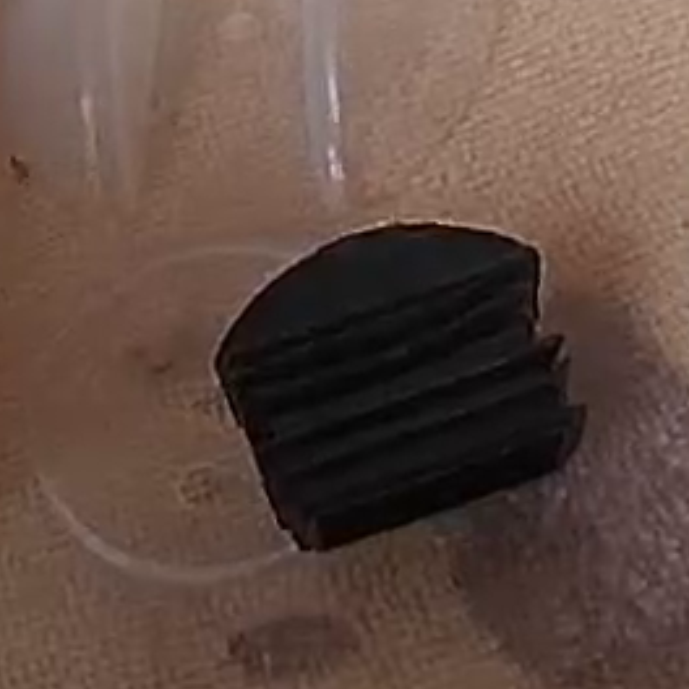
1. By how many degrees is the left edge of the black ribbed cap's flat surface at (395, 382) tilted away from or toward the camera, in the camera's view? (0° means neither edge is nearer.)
5° toward the camera
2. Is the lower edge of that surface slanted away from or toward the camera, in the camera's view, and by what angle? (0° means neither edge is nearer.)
5° away from the camera
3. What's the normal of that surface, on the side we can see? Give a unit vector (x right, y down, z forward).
(0.05, 0.06, -1.00)
